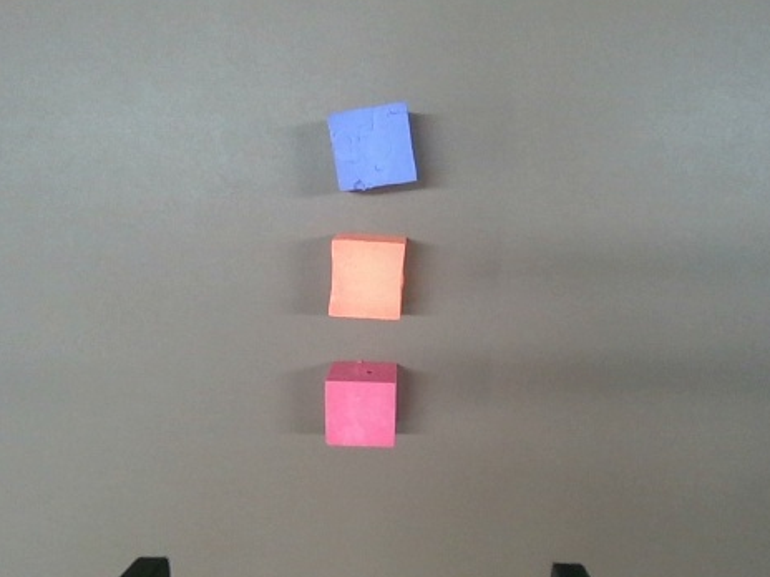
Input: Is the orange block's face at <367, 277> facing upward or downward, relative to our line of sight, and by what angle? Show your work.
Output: Normal (right, down, forward): x=0.01, y=0.16, z=-0.99
Result: 8 degrees downward
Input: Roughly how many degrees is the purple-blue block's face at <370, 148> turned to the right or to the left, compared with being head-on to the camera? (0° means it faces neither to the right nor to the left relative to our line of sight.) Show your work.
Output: Normal (right, down, forward): x=0.01, y=0.16, z=-0.99
Result: 1 degree to the left
